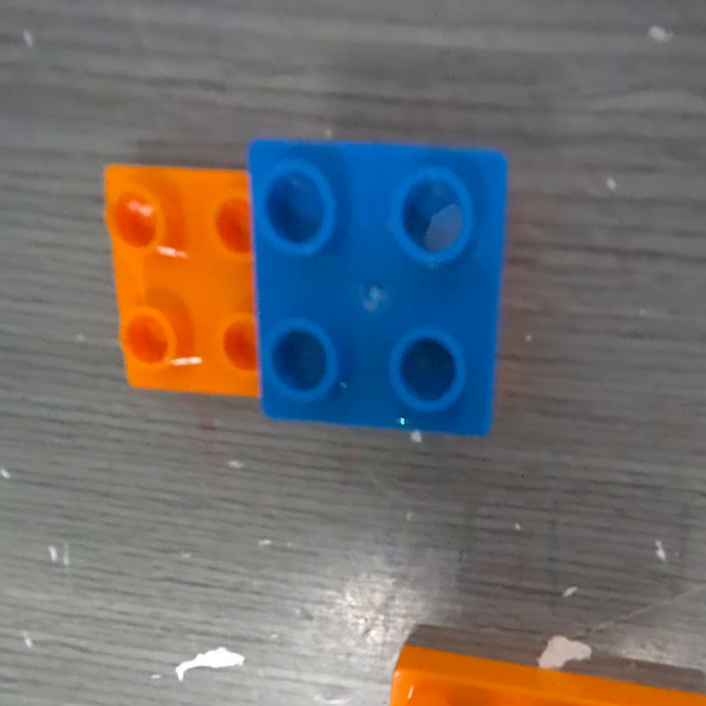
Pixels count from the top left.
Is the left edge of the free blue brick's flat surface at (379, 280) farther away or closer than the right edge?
Farther away

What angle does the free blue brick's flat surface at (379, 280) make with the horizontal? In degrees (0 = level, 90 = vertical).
5°

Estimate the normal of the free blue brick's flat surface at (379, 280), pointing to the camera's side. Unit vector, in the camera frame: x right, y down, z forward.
[-0.39, 0.02, -0.92]

